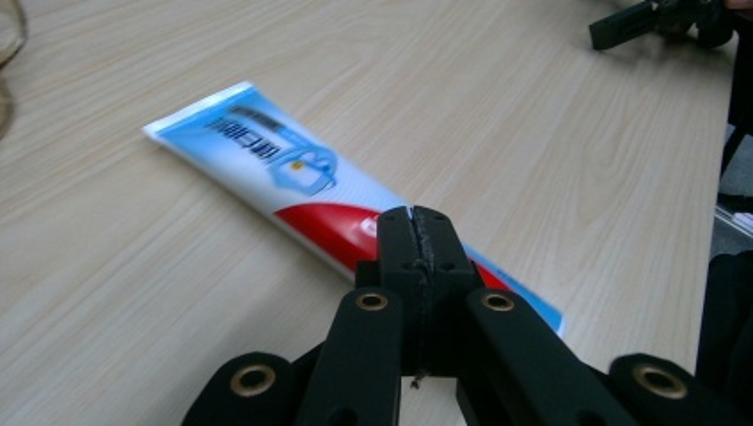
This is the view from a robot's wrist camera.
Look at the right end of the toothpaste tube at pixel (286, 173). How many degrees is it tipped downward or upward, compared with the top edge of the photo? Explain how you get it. Ends: right (384, 246); left (174, 89)
Result: 37° downward
